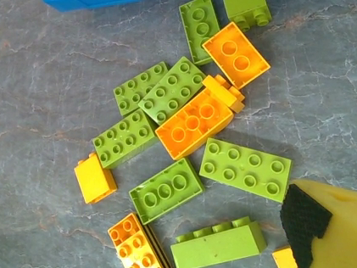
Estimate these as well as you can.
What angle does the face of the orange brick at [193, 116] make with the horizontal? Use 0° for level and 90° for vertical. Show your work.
Normal (right, down, forward): [-0.35, 0.00, -0.94]
Up: [-0.38, -0.09, -0.92]
Result: 5 deg

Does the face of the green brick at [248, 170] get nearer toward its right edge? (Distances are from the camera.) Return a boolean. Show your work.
Normal (right, down, forward): [-0.36, -0.10, -0.93]
Result: true

